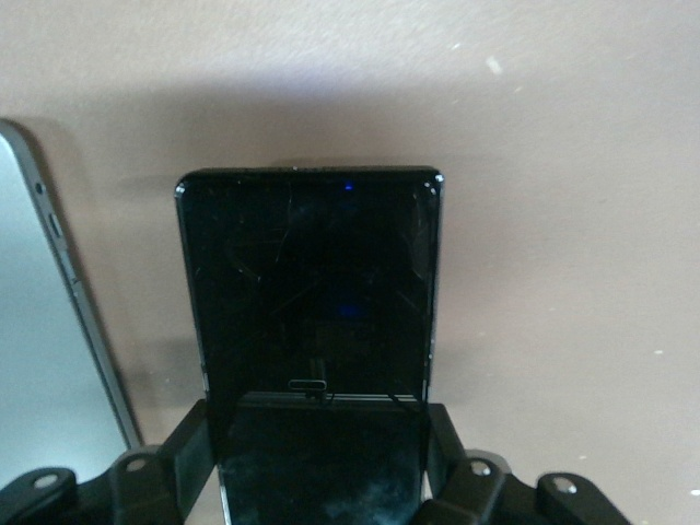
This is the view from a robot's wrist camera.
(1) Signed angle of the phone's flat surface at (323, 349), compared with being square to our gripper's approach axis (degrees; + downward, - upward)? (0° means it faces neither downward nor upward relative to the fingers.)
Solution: 11
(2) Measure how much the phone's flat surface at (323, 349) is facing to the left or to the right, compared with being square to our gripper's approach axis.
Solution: left by 2°
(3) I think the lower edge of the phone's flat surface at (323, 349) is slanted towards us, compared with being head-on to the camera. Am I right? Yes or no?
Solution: no
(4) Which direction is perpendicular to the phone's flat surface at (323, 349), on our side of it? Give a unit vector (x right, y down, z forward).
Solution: x=-0.04, y=0.31, z=-0.95
